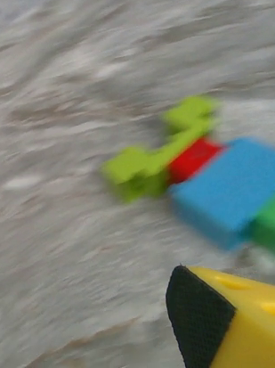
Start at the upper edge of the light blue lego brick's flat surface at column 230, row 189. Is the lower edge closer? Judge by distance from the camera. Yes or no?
yes
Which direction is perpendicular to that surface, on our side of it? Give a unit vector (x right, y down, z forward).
x=-0.11, y=-0.56, z=-0.82
